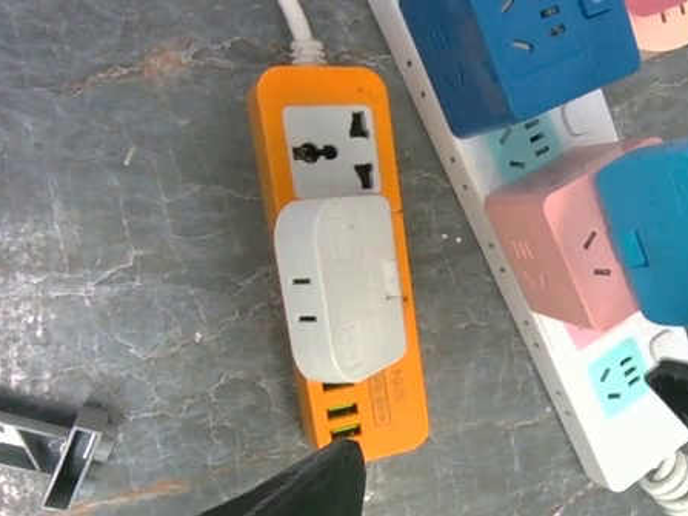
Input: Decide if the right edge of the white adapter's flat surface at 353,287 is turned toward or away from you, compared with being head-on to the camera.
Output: away from me
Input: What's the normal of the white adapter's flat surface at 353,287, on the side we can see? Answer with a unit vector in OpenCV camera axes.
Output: [0.83, -0.05, -0.55]
